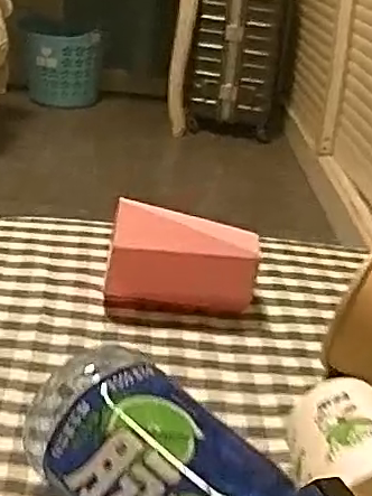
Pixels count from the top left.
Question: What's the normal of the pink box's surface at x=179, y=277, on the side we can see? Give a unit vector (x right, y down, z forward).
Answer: (0.19, 0.46, -0.87)

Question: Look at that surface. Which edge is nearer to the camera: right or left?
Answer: The left edge.

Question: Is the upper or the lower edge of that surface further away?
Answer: The lower edge.

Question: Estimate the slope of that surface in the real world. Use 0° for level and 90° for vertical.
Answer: 89 degrees.

